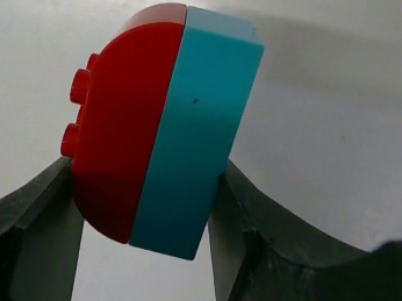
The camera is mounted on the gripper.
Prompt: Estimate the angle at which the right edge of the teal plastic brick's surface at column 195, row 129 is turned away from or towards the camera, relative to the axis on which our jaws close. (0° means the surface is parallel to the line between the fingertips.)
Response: Towards by 4 degrees

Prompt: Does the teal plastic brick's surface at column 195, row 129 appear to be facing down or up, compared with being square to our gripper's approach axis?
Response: Up

